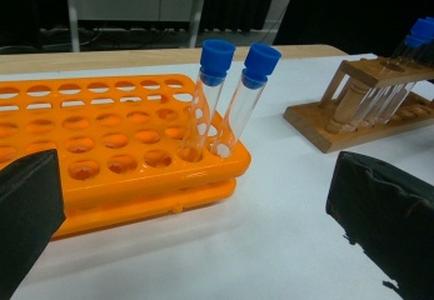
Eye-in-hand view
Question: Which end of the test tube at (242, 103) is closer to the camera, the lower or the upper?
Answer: upper

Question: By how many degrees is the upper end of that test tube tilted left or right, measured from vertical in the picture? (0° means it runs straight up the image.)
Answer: 24 degrees right

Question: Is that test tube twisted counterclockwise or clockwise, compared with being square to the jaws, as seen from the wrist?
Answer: clockwise

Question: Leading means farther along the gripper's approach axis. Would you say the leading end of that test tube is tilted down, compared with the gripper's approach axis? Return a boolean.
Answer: true

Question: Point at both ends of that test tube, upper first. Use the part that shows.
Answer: (268, 45) and (219, 156)

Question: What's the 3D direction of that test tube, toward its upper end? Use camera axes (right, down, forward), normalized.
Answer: [0.29, -0.67, -0.68]

